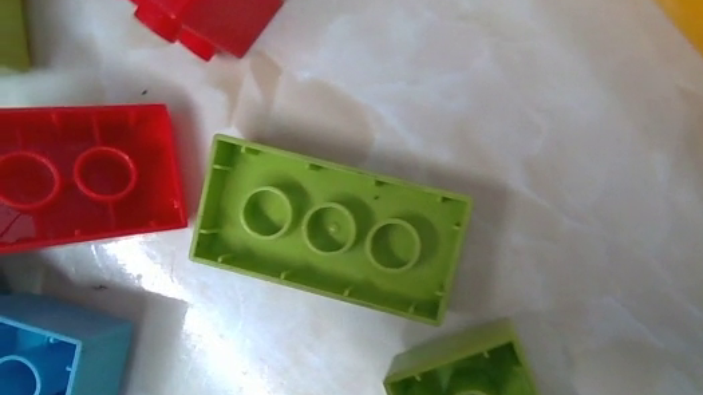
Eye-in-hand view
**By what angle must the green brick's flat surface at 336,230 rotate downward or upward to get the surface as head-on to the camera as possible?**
Turn it 6 deg upward

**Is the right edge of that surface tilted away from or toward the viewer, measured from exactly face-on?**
Toward the viewer

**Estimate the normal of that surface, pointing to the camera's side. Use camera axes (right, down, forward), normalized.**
(-0.23, 0.05, -0.97)

